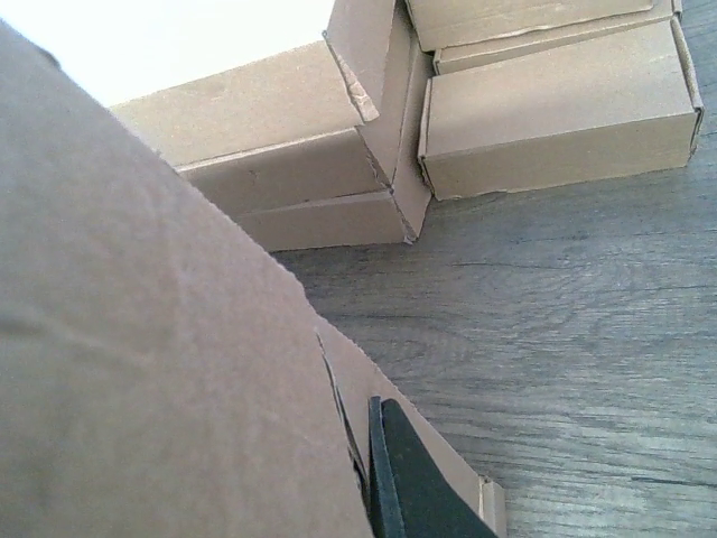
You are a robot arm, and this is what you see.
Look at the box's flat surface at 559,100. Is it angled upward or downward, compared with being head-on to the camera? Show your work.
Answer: Normal (right, down, forward): x=-0.39, y=-0.45, z=-0.80
Result: Up.
